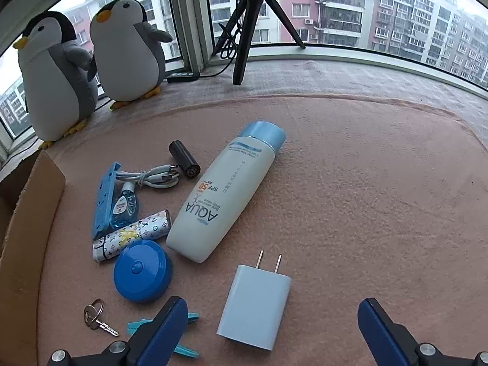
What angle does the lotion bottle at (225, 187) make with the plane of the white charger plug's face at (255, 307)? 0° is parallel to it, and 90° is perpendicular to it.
4°
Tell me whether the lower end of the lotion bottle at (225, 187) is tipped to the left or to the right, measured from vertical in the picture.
To the left
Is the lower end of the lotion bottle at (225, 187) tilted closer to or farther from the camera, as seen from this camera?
Closer to the camera
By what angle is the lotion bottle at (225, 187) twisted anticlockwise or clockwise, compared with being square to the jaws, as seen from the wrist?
30° clockwise
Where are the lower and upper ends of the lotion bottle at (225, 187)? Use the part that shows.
(182, 256) and (272, 122)
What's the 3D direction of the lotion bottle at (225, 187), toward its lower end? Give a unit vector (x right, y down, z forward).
(-0.47, 0.74, -0.48)
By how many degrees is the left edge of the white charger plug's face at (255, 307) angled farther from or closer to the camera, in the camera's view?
5° farther from the camera
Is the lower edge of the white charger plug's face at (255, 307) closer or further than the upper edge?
Closer
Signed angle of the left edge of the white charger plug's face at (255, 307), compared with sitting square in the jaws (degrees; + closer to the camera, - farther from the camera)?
-1
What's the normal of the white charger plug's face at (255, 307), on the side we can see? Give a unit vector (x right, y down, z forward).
(-0.11, -0.65, -0.75)
